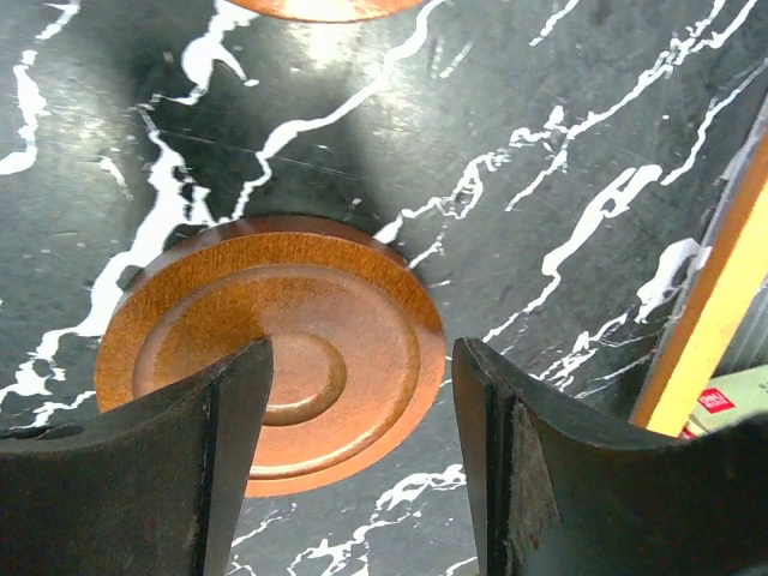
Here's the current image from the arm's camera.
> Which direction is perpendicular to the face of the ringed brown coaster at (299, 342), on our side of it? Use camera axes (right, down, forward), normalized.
[0.22, 0.51, -0.83]
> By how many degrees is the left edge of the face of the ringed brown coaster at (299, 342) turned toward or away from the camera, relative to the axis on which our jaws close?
12 degrees toward.
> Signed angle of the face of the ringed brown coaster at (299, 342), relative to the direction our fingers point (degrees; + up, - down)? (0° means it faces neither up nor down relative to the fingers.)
19
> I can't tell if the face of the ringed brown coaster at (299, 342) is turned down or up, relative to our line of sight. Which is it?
Down.
